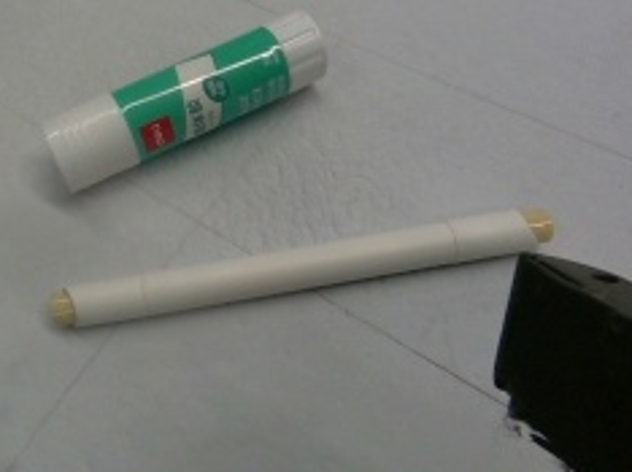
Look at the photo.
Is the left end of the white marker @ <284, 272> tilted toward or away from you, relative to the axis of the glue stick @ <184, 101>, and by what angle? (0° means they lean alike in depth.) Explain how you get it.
Ends: left <53, 311>; right <555, 226>
Axis, right to left (right, down, forward): (-0.97, 0.17, -0.19)
Other ends: left <53, 162>; right <323, 36>
Other axis, right to left: (-0.85, 0.44, -0.30)
Result: 6° away.

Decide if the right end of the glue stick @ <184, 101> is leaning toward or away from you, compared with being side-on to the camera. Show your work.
Ends: right <323, 36>; left <53, 162>
Axis, left to right (right, down, forward): (0.85, -0.44, 0.30)
Result: Away.

